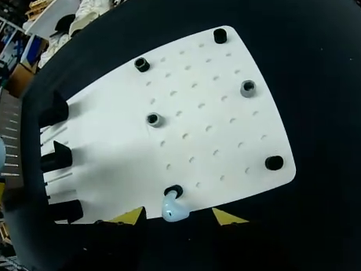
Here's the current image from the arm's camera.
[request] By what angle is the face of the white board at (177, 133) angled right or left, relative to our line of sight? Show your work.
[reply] Normal (right, down, forward): [-0.26, -0.15, -0.95]
Result: 16 degrees left
